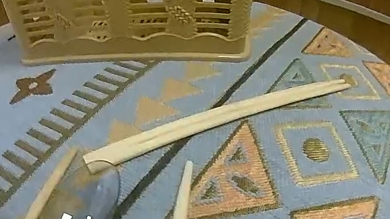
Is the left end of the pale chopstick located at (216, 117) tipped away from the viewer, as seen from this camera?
no

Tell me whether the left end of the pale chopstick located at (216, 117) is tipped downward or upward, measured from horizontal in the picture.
down

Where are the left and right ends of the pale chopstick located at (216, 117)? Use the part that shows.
(86, 166) and (349, 81)

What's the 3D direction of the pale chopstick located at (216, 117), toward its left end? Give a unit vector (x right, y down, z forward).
[-0.86, 0.30, -0.41]

